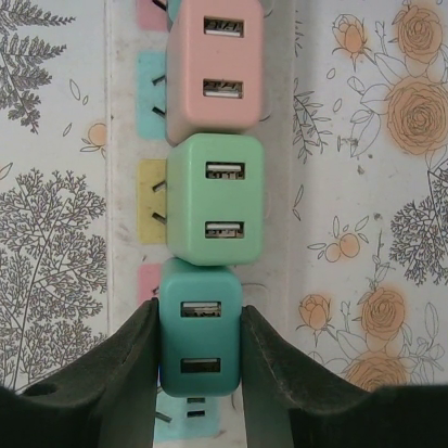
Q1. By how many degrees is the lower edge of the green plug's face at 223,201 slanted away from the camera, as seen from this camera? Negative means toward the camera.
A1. -3

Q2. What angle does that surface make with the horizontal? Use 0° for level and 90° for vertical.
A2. 1°.

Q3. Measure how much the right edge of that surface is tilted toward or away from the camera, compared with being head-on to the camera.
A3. Away by 12°.

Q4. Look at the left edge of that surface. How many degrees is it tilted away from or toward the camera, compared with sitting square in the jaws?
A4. Toward by 10°.

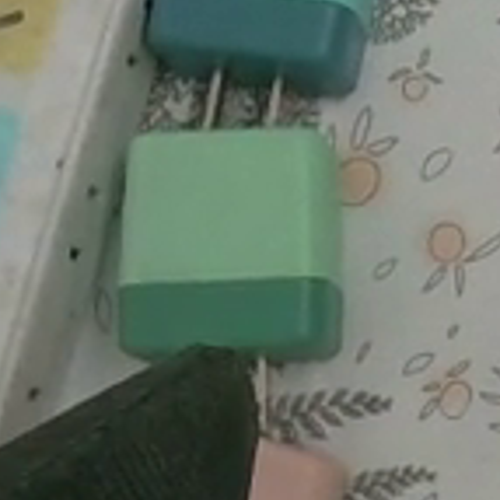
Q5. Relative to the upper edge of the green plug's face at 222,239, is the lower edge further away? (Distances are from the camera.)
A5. No.

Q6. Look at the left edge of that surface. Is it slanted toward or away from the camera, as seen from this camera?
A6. Away.

